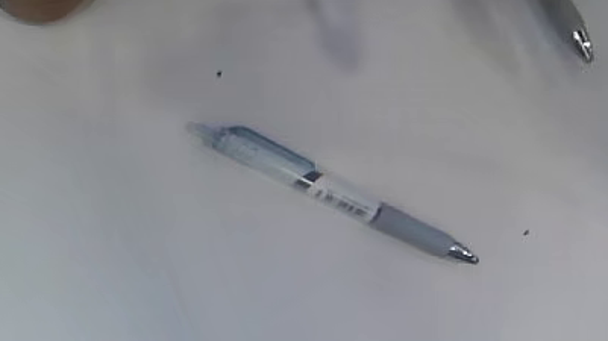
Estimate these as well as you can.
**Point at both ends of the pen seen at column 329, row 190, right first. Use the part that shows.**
column 476, row 265 and column 192, row 119

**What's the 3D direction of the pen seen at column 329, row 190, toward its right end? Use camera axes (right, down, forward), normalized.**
x=0.88, y=0.47, z=0.11

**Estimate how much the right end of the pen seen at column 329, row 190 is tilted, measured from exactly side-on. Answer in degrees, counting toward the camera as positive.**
-9

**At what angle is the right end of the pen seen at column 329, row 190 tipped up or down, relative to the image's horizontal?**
27° down.

